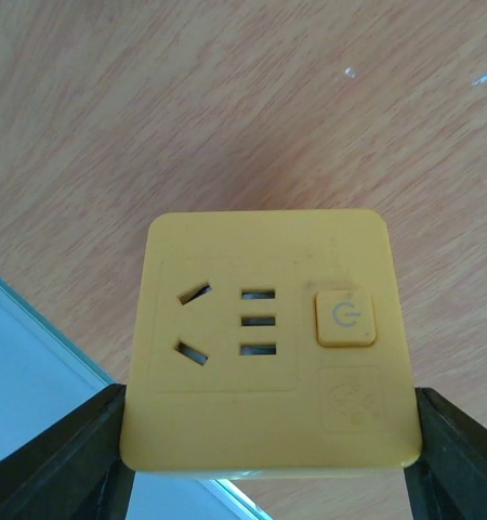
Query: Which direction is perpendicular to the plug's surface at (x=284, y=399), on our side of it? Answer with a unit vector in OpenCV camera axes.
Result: (-0.08, -0.45, -0.89)
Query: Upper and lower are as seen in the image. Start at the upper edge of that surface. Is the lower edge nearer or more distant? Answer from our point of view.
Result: nearer
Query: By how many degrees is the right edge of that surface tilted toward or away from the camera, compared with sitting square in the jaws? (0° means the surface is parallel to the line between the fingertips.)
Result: toward the camera by 1 deg
